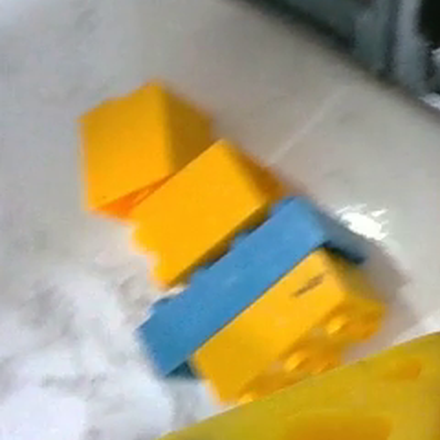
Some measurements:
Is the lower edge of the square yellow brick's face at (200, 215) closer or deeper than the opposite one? closer
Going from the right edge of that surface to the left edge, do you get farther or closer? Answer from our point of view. farther
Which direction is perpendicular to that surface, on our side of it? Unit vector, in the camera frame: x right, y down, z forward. [-0.54, -0.26, -0.80]
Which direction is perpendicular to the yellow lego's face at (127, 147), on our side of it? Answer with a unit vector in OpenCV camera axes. [-0.56, -0.27, -0.78]
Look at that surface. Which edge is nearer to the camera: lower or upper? lower
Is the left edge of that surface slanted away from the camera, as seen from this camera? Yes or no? yes
